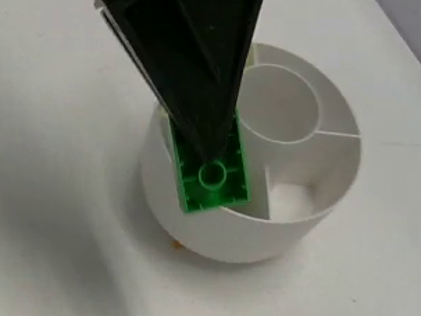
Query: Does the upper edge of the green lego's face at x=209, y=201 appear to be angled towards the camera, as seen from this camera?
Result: Yes
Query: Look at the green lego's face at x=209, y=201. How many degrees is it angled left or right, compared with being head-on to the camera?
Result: 8° right
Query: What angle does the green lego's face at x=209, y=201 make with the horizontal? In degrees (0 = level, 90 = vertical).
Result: 39°
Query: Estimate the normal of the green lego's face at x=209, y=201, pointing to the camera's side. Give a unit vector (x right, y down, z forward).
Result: x=0.14, y=0.08, z=-0.99
